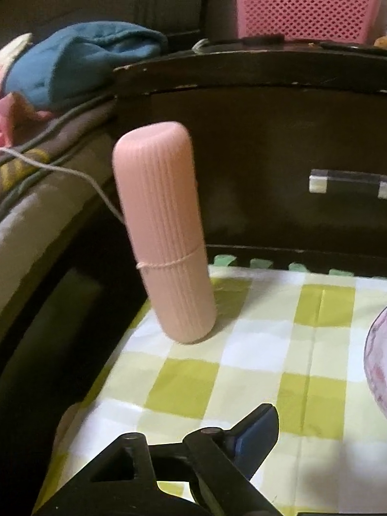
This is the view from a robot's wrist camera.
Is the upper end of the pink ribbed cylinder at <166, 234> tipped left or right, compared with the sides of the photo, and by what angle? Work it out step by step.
Ends: upper <149, 125>; lower <195, 342>
Result: left by 12 deg
